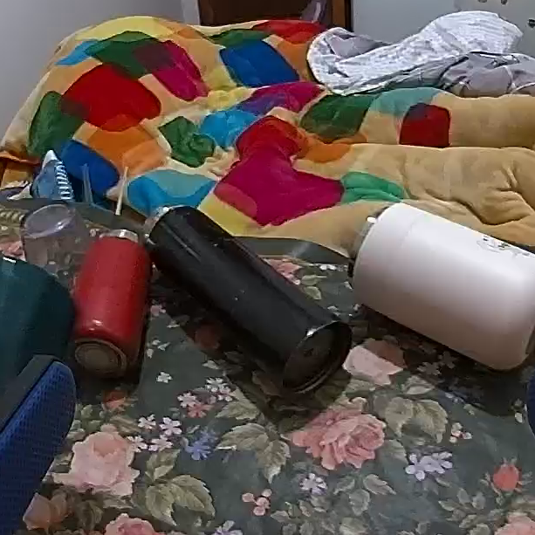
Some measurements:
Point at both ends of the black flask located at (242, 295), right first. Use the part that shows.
(333, 375) and (153, 213)
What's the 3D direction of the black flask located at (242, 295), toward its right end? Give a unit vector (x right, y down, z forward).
x=0.60, y=0.48, z=-0.63
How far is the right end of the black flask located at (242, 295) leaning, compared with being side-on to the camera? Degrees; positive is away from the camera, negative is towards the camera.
-42
